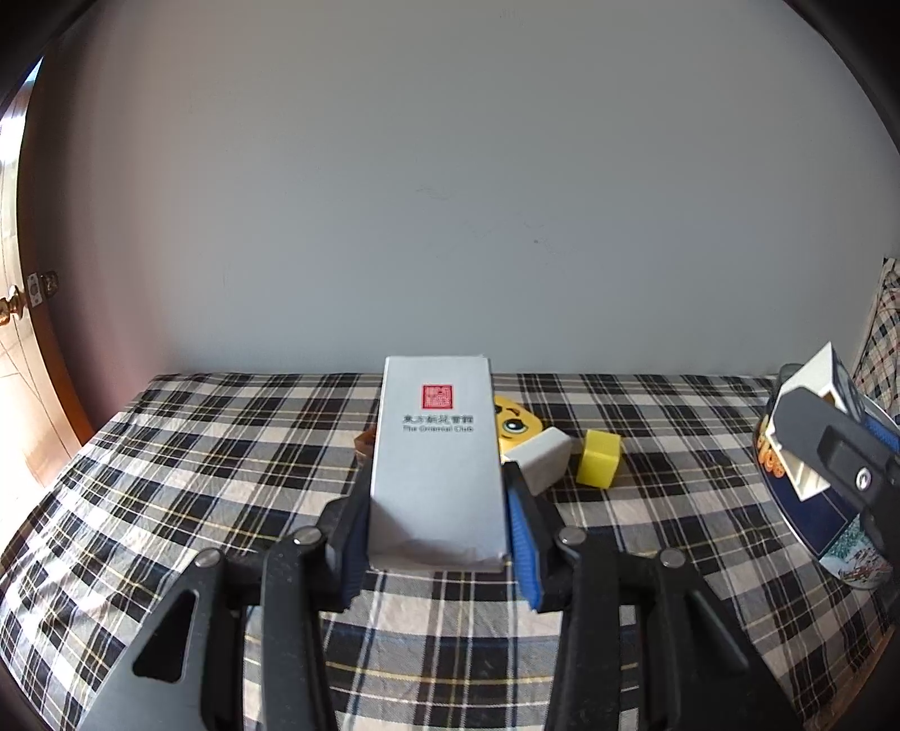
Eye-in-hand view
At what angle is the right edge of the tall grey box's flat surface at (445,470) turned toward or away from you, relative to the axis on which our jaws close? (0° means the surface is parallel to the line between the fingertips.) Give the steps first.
Normal (right, down, forward): [0.02, -0.66, -0.75]
Line between the fingertips: [1.00, 0.01, 0.04]
Result: toward by 1°
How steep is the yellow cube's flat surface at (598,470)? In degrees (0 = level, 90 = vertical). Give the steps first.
Normal (right, down, forward): [-0.44, 0.37, -0.82]
Up: [-0.01, -0.89, -0.45]
Result: 87°
